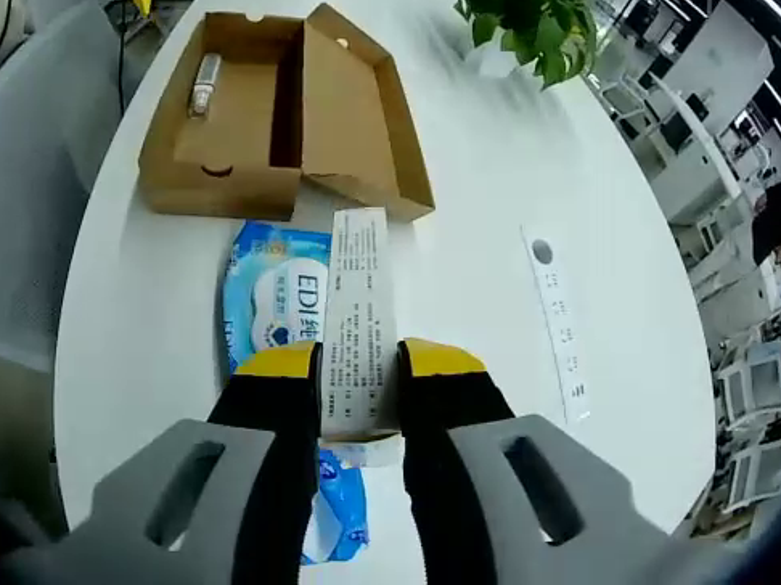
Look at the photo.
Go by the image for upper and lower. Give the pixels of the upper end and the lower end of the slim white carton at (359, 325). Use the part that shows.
(357, 208) and (361, 441)
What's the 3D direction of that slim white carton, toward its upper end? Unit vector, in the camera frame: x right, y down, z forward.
x=-0.08, y=-0.77, z=0.64
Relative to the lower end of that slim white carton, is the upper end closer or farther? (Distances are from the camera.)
farther
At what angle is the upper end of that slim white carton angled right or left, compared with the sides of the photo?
left by 1 deg
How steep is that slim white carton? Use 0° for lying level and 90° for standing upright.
21 deg
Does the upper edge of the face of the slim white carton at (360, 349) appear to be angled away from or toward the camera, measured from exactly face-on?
away
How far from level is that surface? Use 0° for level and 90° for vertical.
26 deg
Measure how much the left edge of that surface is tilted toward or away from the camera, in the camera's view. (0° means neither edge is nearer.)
0 deg
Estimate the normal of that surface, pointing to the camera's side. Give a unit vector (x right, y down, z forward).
x=0.06, y=-0.64, z=-0.76
